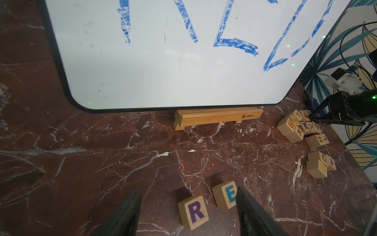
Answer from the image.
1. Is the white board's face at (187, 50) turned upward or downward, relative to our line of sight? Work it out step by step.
Normal (right, down, forward): x=0.40, y=0.61, z=-0.69
Result: down
